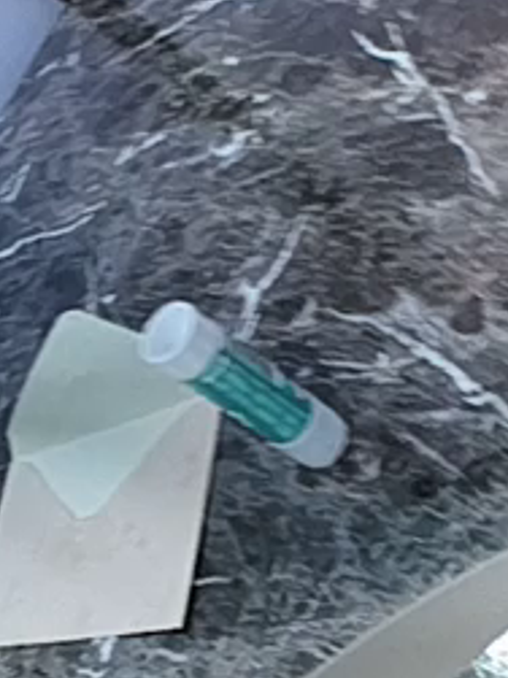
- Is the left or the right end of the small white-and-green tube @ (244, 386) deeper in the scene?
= right
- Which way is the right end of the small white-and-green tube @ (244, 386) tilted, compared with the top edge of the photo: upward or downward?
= down
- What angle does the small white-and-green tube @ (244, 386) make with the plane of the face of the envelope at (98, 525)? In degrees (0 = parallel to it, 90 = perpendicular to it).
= 90°
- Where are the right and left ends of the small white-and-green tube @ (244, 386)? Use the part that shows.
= (340, 454) and (148, 320)
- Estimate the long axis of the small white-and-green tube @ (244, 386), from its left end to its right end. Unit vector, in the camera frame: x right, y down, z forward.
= x=0.64, y=0.48, z=0.60
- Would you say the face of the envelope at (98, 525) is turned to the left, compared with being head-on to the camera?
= yep
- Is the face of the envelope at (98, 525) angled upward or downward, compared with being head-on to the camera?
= up
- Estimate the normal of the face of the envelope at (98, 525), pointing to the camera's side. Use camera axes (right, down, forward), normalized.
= x=-0.64, y=-0.48, z=-0.60
